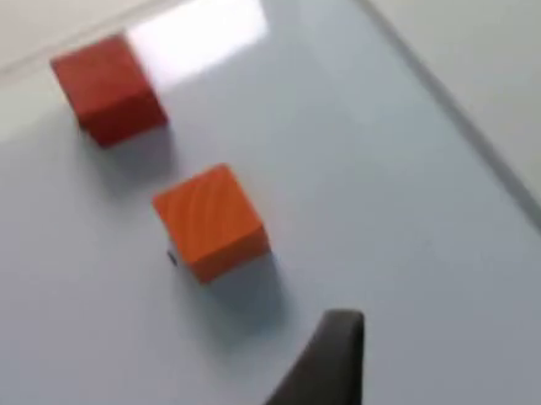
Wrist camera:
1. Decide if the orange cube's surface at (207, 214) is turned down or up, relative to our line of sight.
up
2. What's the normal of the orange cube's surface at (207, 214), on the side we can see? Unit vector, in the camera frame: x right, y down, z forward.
x=-0.05, y=-0.31, z=-0.95
